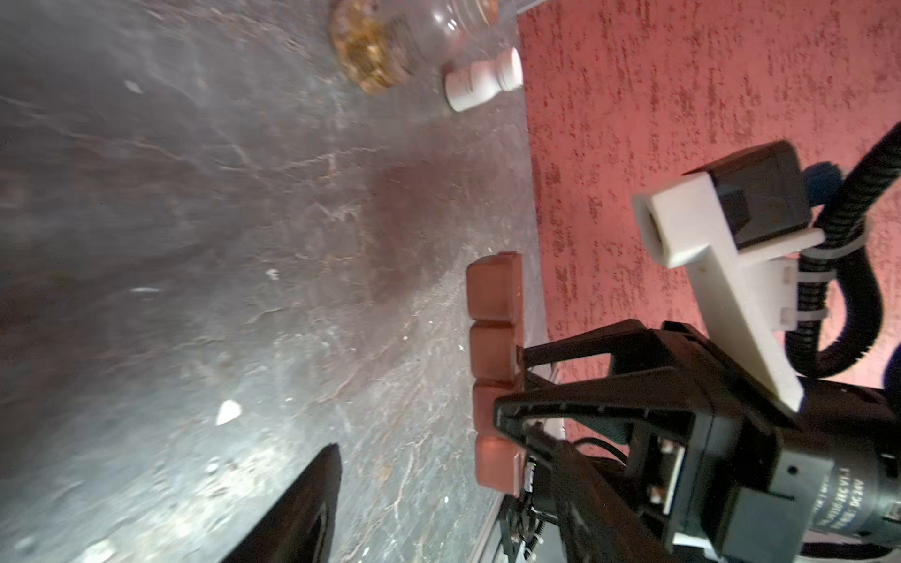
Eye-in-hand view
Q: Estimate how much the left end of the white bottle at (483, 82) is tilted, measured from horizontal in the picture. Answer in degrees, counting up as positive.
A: -24
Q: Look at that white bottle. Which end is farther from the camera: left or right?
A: left
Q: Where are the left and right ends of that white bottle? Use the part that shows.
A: (447, 98) and (521, 64)
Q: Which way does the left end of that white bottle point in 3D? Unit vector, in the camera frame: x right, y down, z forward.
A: (-0.88, 0.12, 0.47)
